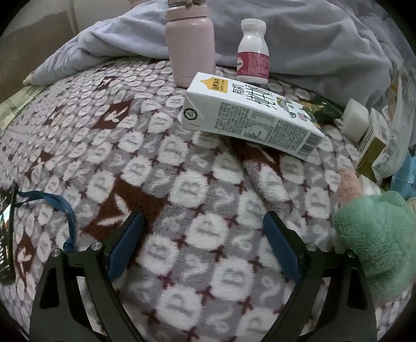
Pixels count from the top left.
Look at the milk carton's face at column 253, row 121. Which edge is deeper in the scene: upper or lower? Lower.
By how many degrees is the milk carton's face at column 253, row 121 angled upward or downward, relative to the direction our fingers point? 31° down.
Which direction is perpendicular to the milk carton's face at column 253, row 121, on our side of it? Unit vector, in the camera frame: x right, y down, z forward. [-0.12, 0.71, -0.69]
